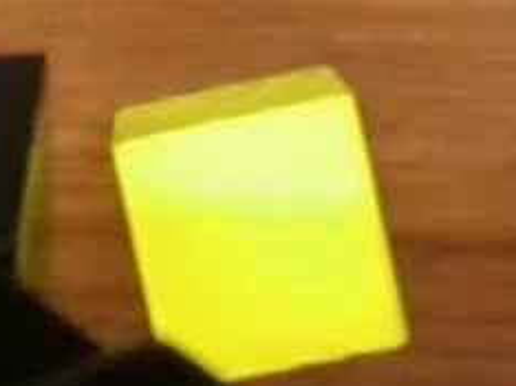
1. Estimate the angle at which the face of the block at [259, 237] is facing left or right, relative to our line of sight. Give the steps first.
Normal (right, down, forward): (-0.04, 0.24, -0.97)
Result: Left by 3 degrees
